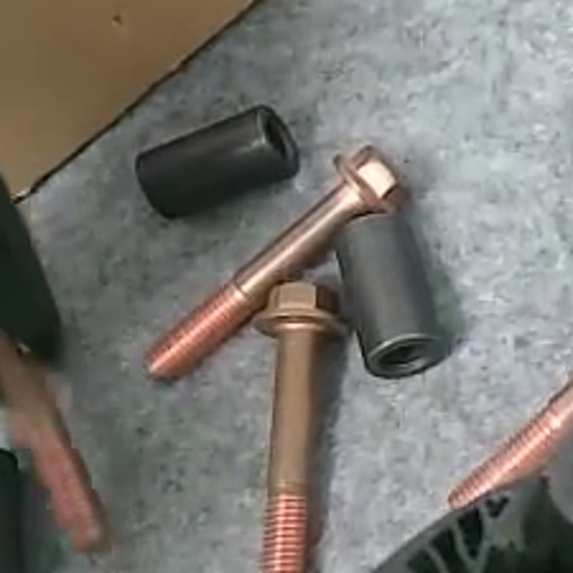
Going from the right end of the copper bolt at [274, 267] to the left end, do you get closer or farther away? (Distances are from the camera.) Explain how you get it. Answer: Ends: left [153, 377]; right [389, 164]
Axis, right to left (right, down, forward): (-0.70, 0.67, 0.25)
Result: Farther away.
